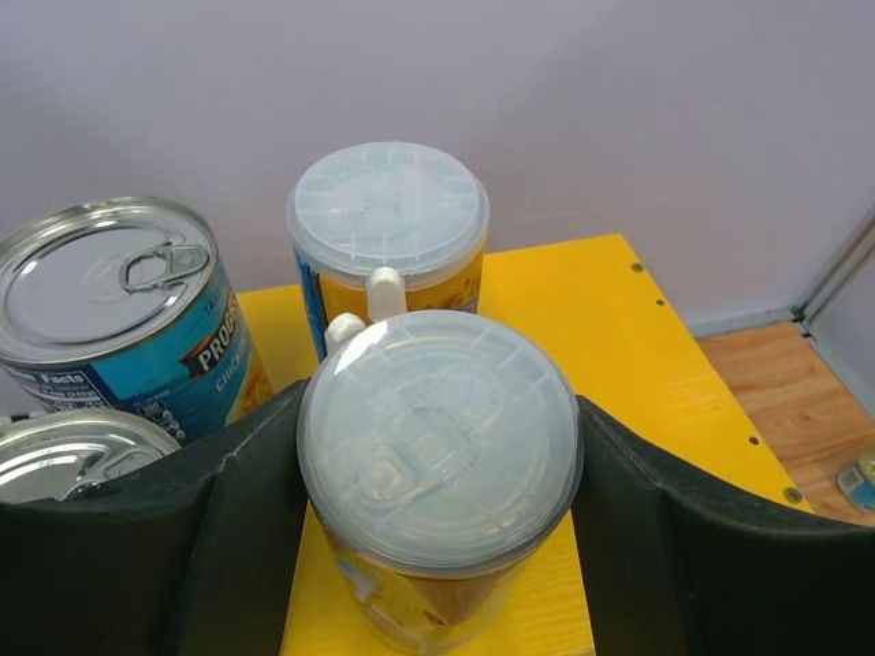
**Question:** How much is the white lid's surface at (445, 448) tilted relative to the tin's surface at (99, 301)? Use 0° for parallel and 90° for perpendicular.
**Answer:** 6 deg

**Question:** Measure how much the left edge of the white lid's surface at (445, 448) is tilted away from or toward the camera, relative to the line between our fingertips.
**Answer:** 2 deg toward the camera

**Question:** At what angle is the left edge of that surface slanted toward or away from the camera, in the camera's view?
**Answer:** 3 deg toward the camera

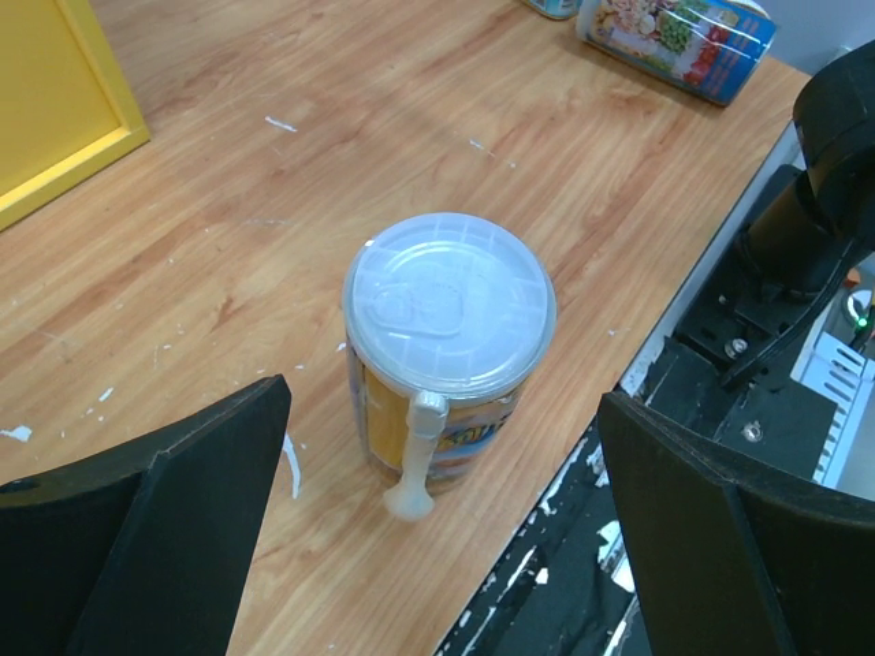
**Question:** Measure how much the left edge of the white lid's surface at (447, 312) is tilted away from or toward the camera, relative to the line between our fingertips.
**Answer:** 4 deg toward the camera

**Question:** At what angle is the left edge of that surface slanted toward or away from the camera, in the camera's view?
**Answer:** 5 deg toward the camera

